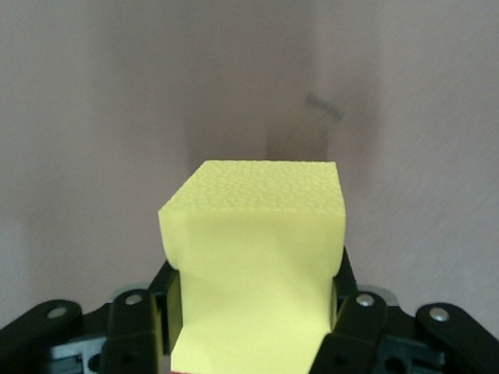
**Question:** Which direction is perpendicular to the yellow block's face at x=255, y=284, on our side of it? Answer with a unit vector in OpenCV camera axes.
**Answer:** (-0.14, 0.39, -0.91)

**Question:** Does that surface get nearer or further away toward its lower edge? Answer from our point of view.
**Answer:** Further away

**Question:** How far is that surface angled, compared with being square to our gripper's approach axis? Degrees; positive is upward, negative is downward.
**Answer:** -10

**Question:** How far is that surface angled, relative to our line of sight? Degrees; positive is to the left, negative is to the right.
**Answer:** 8

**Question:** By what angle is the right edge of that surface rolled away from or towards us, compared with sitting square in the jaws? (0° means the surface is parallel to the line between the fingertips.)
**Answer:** 3° towards us

